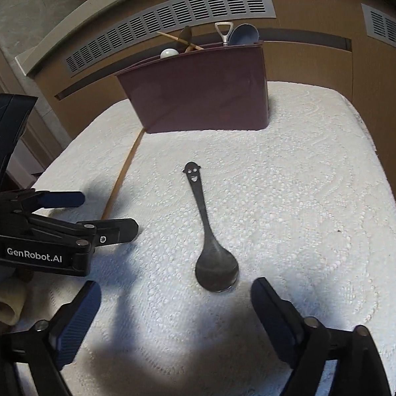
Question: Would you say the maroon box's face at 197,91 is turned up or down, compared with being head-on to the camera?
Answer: down

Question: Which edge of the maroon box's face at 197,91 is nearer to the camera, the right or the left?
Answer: the right edge

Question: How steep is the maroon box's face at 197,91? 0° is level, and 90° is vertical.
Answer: 89°

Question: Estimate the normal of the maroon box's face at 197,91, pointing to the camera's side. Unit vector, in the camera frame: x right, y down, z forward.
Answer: x=-0.32, y=0.74, z=-0.59

